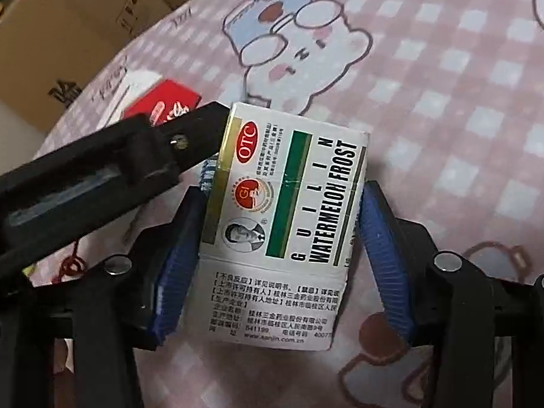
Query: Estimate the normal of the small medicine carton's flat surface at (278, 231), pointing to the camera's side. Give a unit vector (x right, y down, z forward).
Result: (0.14, 0.10, -0.99)
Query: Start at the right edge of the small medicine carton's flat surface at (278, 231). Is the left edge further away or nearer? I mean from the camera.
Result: nearer
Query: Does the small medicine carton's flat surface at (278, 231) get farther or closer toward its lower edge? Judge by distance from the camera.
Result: farther
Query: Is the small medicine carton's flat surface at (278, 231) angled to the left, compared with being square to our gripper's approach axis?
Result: no
